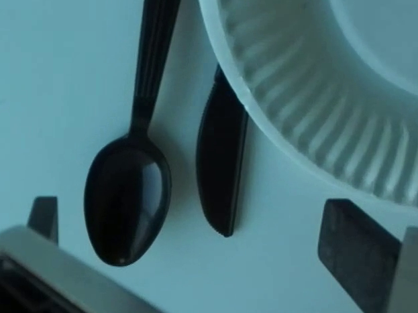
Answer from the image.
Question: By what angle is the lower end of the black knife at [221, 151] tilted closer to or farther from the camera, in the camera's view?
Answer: farther by 29°

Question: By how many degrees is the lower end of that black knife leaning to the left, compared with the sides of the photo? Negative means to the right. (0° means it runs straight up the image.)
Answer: 1

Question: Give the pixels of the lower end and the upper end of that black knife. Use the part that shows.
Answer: [219, 236] and [223, 65]

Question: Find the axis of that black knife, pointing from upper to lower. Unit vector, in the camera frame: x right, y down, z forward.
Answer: (-0.01, 0.88, 0.48)

